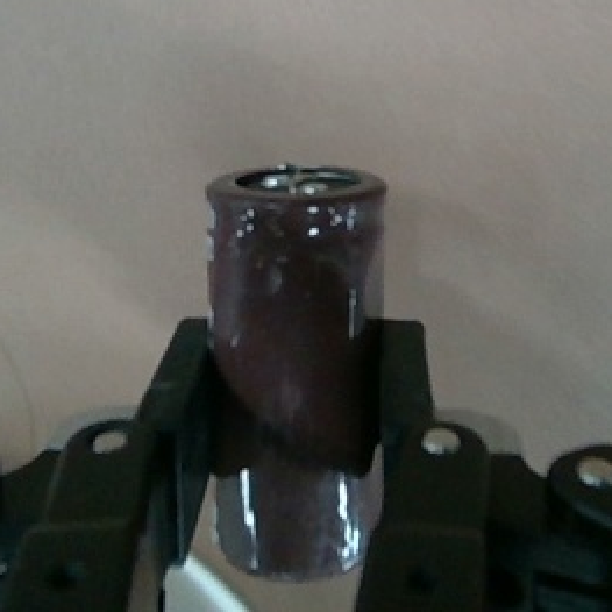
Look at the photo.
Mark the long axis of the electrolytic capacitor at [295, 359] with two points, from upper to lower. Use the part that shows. [298, 166] and [291, 579]
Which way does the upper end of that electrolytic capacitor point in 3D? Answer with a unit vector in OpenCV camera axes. [0.01, -0.95, -0.31]
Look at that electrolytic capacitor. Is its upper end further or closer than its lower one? Closer
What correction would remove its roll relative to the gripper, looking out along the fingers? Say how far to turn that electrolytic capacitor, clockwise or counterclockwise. Turn it 2 degrees CCW
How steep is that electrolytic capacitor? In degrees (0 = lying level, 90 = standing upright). 2 degrees
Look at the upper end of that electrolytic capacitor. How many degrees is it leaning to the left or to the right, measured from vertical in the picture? 1 degree right
